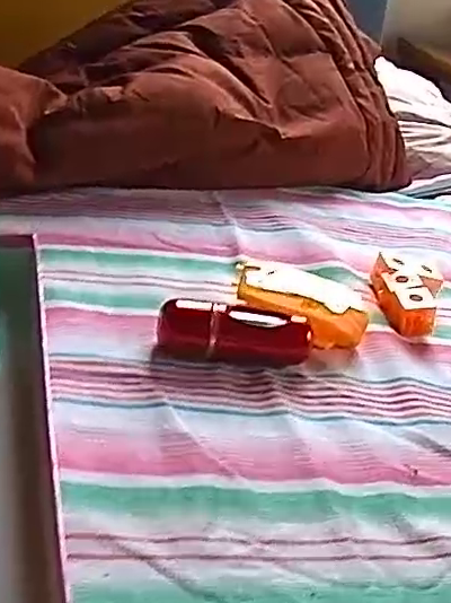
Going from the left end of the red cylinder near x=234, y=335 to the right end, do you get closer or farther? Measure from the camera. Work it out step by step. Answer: Ends: right x=310, y=347; left x=157, y=325
Axis, left to right (right, down, forward): (0.96, 0.15, 0.23)
Result: Farther.
